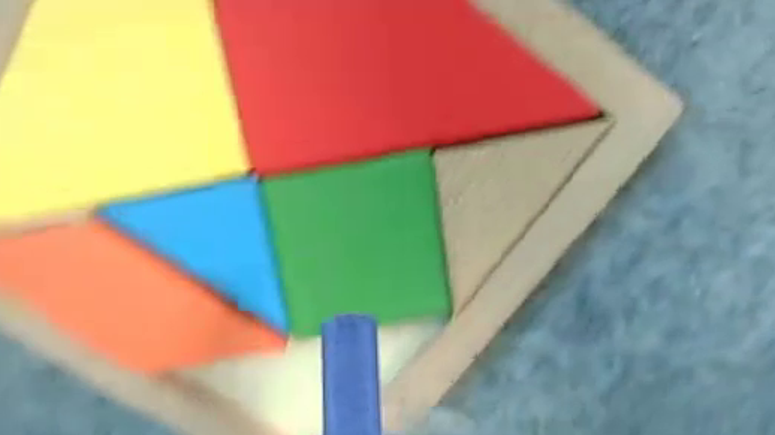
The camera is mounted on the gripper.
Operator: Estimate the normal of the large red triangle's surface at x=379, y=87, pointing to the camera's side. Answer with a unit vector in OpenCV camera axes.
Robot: x=0.00, y=0.21, z=-0.98
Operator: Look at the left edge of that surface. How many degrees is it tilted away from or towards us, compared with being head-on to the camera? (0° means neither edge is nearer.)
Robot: 1 deg away
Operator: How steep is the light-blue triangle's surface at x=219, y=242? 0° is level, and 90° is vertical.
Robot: 1 deg
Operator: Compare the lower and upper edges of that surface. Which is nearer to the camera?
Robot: Upper
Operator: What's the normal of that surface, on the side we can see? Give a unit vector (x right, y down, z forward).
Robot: x=-0.02, y=0.23, z=-0.97
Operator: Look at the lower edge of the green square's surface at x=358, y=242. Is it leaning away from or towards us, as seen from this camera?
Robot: Away
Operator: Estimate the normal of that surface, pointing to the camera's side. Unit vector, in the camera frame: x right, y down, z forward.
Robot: x=0.01, y=0.21, z=-0.98
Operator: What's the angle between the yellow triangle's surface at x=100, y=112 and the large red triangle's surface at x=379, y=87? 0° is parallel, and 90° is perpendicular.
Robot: 1 deg
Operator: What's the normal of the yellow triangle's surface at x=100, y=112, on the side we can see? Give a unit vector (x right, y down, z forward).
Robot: x=-0.02, y=0.21, z=-0.98
